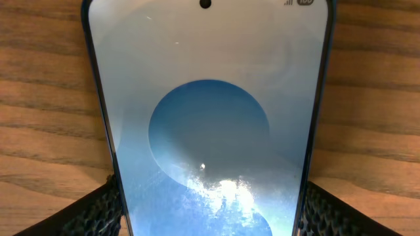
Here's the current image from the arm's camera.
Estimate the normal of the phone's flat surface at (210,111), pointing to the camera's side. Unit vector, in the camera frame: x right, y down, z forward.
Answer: x=-0.03, y=0.35, z=-0.94
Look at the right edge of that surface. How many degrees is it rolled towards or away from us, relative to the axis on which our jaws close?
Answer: 1 degree towards
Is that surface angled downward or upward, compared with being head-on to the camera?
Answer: Down
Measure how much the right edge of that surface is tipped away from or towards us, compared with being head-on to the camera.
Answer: 1 degree towards
